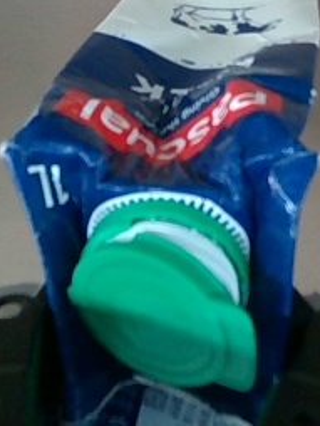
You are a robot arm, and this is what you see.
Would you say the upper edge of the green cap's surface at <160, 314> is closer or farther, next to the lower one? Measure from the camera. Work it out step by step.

Normal (right, down, forward): x=-0.33, y=0.48, z=-0.81
Result: closer

